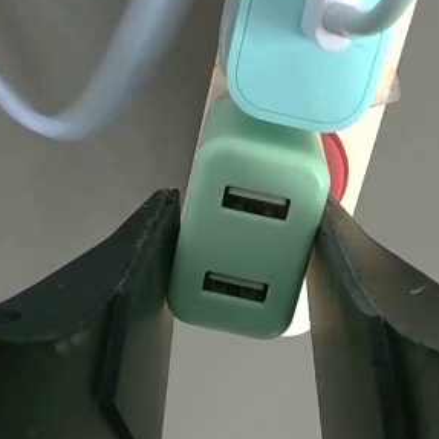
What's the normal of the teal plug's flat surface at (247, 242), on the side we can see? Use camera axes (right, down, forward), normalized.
(-0.02, 0.45, -0.89)
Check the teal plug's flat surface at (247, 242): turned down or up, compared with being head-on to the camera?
Down.
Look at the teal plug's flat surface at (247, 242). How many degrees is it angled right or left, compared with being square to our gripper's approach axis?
1 degree right.
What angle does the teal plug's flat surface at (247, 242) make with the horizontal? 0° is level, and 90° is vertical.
10 degrees.
